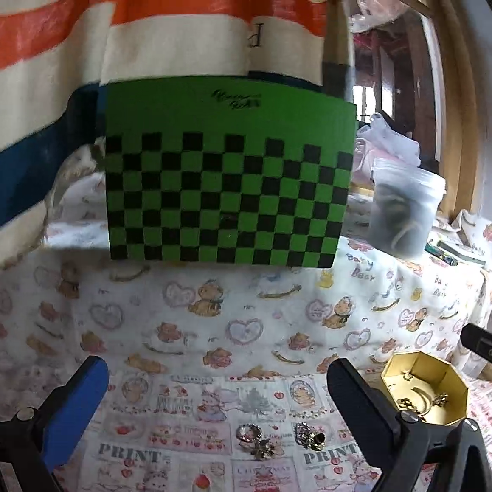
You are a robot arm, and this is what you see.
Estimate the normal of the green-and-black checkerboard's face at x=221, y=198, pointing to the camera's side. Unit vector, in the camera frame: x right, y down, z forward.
(0.14, 0.37, -0.92)
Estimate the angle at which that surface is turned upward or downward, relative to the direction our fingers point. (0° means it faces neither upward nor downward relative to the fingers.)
Down by 15°.
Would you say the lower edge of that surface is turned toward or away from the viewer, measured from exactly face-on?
Away.
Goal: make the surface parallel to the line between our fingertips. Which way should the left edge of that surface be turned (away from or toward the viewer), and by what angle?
Turn it away from the viewer by 1°.
